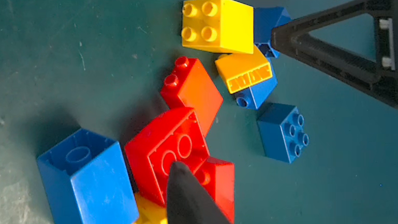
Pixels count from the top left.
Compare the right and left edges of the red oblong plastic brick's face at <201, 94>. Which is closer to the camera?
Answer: the left edge
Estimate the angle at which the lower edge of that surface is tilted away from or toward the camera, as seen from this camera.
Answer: away from the camera by 7°
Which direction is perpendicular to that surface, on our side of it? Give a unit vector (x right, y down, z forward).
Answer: (0.79, 0.11, -0.60)
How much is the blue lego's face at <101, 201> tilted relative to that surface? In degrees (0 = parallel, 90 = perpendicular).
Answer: 0°
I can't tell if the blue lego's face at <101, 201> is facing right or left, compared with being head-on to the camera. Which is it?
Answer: right
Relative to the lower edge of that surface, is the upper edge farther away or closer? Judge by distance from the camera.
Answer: closer
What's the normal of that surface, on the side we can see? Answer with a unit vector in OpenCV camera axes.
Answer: (0.79, 0.11, -0.61)
